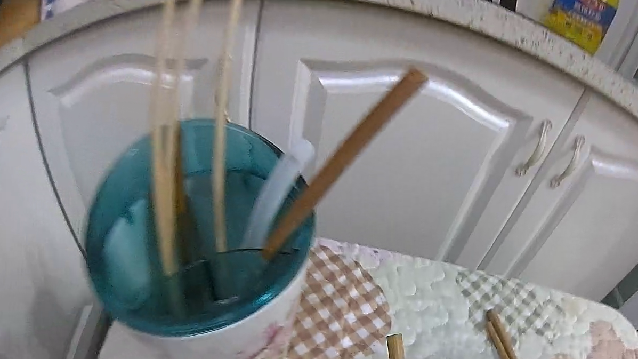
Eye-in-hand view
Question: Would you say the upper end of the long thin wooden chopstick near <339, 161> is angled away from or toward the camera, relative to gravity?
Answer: Away

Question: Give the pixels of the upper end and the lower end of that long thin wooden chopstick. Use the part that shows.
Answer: <422, 72> and <265, 258>

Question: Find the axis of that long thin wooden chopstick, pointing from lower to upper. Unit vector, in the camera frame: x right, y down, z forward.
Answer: (0.61, -0.78, -0.13)

